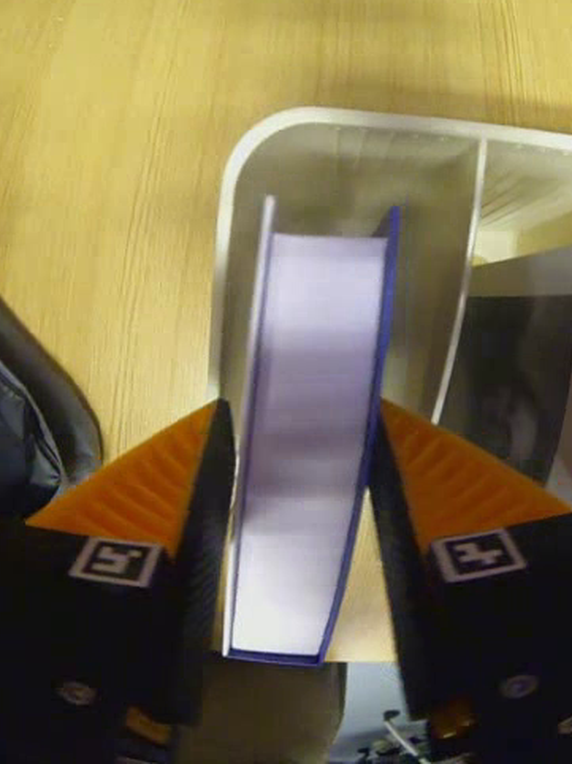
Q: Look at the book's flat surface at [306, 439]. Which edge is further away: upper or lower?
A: lower
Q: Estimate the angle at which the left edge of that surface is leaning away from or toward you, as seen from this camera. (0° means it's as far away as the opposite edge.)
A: 2 degrees toward
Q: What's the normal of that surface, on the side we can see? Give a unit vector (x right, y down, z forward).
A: x=0.00, y=0.21, z=-0.98
